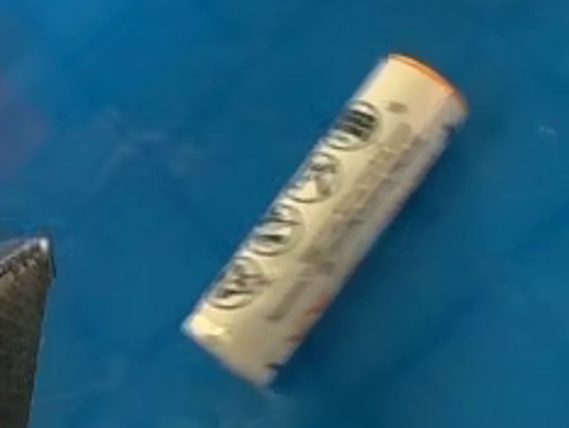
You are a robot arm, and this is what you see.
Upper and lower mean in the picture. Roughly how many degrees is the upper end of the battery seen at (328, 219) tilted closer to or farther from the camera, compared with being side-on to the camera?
7 deg farther
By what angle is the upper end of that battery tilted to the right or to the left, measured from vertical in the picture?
36 deg right
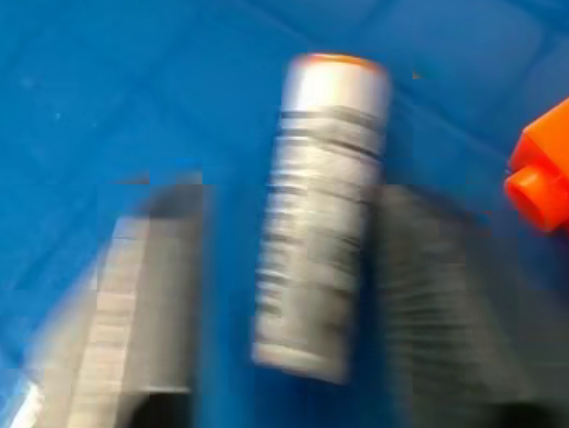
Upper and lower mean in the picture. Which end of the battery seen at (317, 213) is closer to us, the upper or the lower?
Lower
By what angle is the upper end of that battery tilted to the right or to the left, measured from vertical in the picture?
7 deg right
